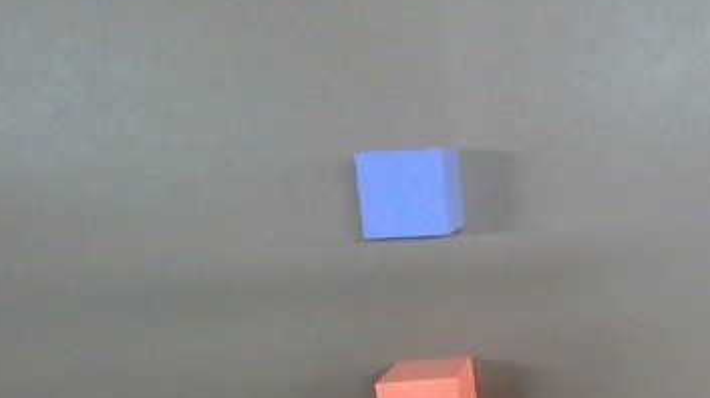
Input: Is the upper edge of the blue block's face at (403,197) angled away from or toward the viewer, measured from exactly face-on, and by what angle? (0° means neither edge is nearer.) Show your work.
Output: Normal (right, down, forward): (-0.33, 0.10, -0.94)
Result: 6 degrees toward
